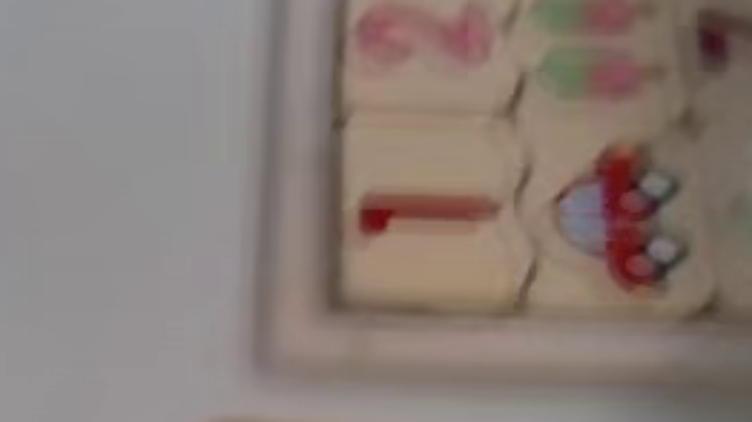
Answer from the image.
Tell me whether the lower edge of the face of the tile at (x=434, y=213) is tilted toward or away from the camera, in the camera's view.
toward the camera
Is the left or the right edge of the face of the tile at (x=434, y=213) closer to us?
the left edge
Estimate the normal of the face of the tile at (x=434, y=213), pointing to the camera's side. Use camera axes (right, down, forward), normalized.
x=0.09, y=-0.66, z=-0.74
